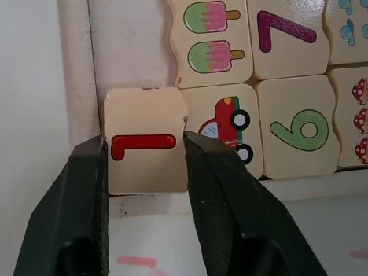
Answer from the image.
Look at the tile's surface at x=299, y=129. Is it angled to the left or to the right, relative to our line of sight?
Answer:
Right
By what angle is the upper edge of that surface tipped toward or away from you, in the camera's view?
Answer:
Toward by 4°
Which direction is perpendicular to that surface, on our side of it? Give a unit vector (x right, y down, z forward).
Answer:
(0.23, 0.10, -0.97)
